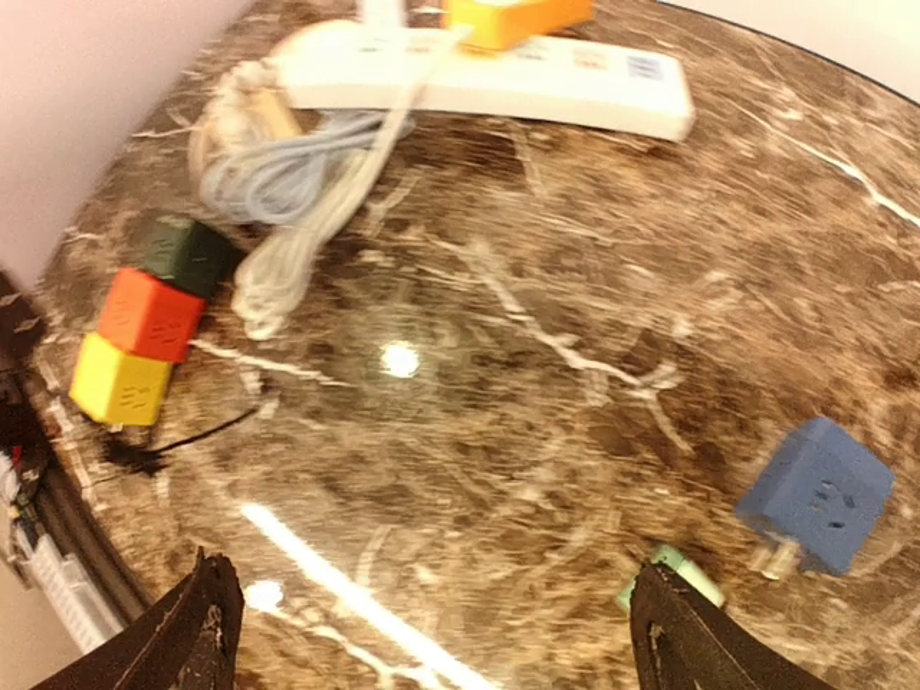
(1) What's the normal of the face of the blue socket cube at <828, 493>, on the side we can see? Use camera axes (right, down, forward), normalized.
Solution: [-0.25, -0.34, -0.91]
